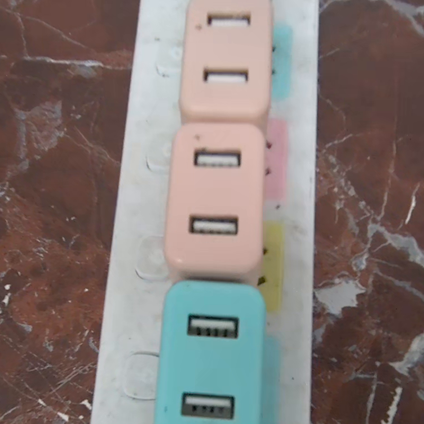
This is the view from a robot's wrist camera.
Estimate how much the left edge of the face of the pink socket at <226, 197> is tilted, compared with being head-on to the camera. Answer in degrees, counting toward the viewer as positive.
0
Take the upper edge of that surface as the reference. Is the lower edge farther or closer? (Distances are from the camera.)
closer
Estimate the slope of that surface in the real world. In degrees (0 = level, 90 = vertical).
2°
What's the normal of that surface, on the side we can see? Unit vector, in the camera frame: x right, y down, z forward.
[-0.03, -0.48, -0.88]
